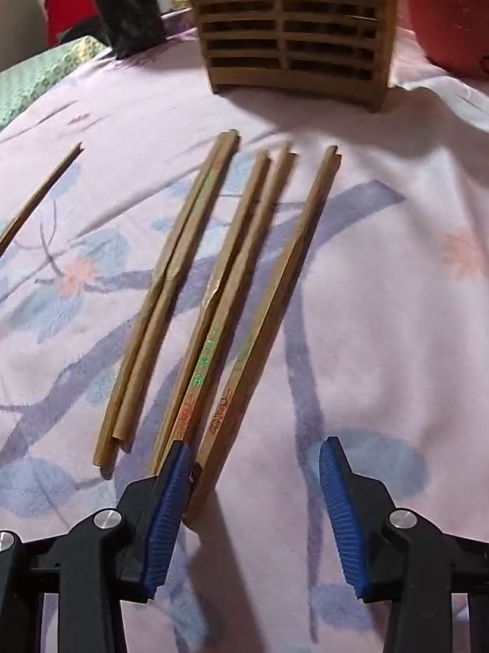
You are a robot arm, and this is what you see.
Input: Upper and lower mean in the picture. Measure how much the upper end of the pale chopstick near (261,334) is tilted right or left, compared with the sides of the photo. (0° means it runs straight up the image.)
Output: 22 degrees right
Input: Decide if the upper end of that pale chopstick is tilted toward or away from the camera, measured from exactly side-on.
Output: away
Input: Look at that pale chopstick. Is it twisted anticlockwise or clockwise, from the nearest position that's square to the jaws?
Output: clockwise
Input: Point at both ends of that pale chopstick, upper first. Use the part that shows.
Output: (338,147) and (185,522)
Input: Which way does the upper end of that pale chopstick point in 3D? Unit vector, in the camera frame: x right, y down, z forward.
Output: (0.36, -0.83, 0.41)
